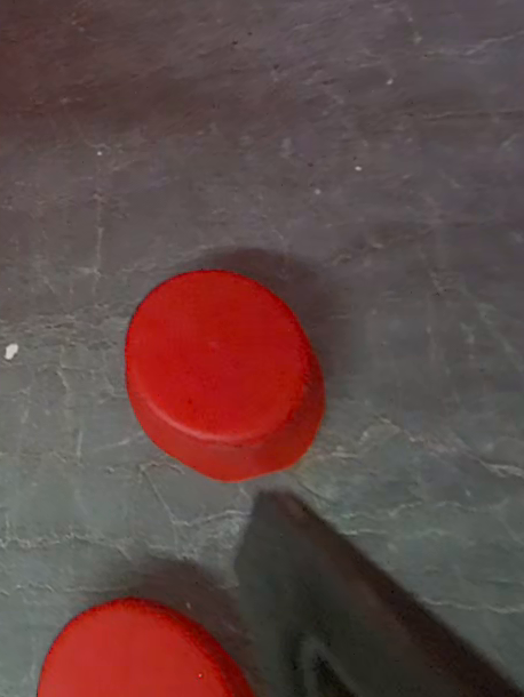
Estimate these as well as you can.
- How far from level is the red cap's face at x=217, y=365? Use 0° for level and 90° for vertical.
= 2 deg
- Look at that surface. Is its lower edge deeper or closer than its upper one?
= Closer
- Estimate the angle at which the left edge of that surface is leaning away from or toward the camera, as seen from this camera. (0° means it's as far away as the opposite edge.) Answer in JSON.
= {"direction": "away", "degrees": 4}
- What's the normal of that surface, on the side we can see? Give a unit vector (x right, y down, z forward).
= x=-0.02, y=-0.33, z=-0.94
